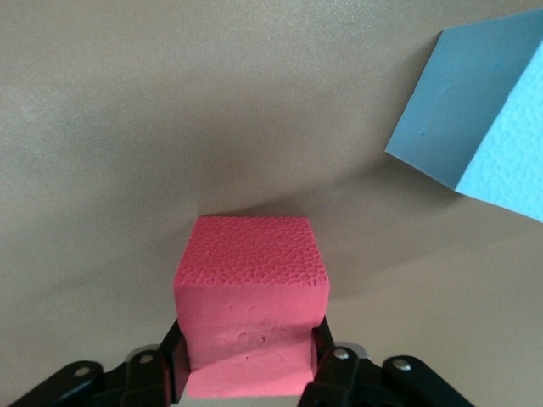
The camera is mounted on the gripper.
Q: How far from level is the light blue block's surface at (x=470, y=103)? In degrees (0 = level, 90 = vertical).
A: 88 degrees
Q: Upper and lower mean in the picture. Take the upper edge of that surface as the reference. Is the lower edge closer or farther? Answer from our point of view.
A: closer
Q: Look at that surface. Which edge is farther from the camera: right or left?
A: left
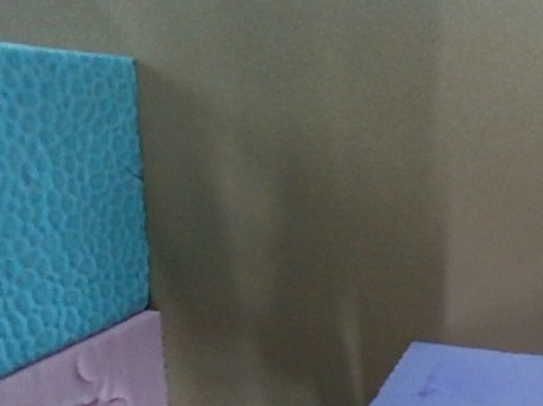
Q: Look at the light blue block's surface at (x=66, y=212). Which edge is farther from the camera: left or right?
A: right
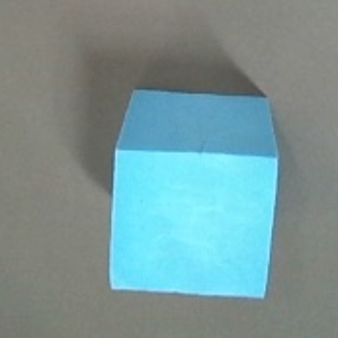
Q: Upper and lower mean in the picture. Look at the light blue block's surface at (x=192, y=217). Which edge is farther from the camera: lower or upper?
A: lower
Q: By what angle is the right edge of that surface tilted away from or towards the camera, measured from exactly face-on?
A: towards by 2 degrees
